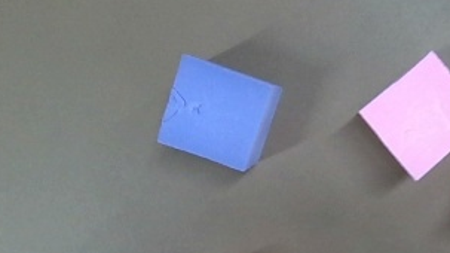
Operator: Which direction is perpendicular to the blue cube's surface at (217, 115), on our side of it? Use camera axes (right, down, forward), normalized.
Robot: x=-0.25, y=0.04, z=-0.97
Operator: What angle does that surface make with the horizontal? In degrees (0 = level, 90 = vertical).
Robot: 1 degree
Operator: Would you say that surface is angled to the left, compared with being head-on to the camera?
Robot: yes
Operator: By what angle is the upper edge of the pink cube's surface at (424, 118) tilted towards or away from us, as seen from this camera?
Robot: 1 degree towards
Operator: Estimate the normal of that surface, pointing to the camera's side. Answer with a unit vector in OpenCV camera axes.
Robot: x=-0.23, y=0.04, z=-0.97
